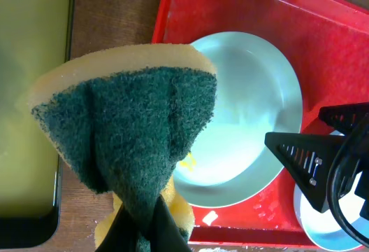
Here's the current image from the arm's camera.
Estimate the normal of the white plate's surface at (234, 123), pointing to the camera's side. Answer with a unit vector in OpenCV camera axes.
(0.36, 0.20, -0.91)

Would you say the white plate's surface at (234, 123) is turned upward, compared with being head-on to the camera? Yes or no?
no

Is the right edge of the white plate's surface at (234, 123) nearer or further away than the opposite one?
further away

